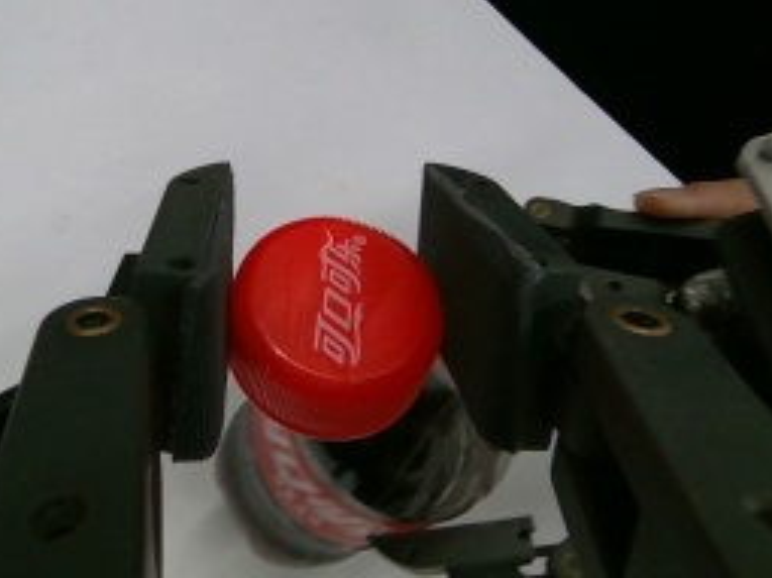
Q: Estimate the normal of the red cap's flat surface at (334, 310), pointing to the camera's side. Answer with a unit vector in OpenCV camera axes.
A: (0.25, -0.54, -0.80)
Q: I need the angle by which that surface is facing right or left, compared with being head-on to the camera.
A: Right by 13 deg.
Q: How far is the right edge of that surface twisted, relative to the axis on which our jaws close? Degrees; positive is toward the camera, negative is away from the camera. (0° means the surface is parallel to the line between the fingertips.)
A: -7
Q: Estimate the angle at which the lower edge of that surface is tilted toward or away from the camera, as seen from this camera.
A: Toward by 32 deg.
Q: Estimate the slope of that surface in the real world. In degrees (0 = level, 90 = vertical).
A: 13 deg.
